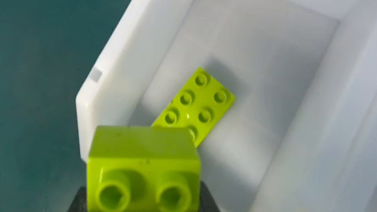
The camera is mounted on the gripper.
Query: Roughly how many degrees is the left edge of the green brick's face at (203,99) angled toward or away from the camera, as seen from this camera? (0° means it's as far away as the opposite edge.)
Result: 4 degrees toward
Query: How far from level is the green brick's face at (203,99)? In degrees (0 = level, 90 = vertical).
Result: 9 degrees
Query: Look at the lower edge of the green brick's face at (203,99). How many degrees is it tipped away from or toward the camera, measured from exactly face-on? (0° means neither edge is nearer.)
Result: 2 degrees toward
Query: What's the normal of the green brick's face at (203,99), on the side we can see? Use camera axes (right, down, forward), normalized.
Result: (0.01, -0.01, -1.00)
